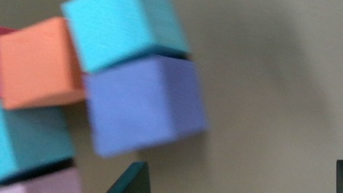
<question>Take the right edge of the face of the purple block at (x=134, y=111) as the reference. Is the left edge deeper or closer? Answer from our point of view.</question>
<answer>Deeper</answer>
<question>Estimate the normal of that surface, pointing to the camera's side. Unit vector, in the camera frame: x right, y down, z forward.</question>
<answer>x=-0.44, y=0.00, z=-0.90</answer>
